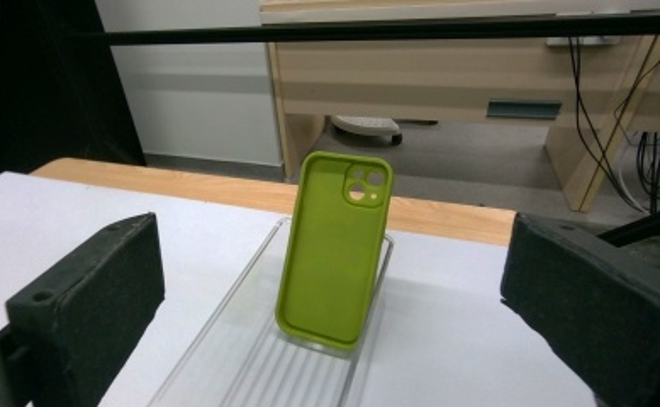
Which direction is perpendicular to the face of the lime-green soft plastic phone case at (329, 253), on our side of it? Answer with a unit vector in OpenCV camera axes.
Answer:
[-0.23, -0.10, -0.97]
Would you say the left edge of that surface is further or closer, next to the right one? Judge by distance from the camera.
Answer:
Further
